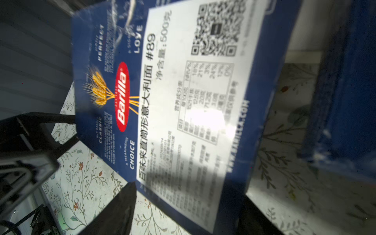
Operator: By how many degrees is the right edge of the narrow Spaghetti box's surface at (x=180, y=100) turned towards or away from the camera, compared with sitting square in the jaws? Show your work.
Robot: Normal (right, down, forward): x=-0.51, y=0.13, z=-0.85
Line between the fingertips: x=1.00, y=0.00, z=0.06
Result: towards by 34 degrees
